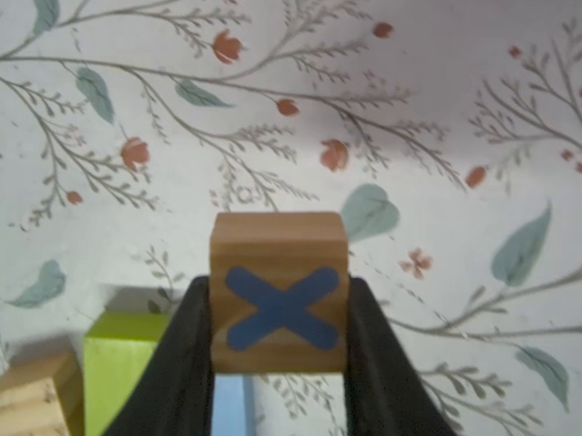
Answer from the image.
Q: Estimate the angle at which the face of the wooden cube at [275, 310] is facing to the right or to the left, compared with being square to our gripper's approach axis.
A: Right by 1 deg
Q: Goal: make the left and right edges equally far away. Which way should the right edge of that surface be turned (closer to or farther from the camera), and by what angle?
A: Turn it closer to the camera by 2 deg
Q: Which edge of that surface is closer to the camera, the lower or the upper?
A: Upper
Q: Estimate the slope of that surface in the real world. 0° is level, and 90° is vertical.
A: 6 deg
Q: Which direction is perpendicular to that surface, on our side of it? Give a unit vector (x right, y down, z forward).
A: [0.06, 0.38, -0.92]
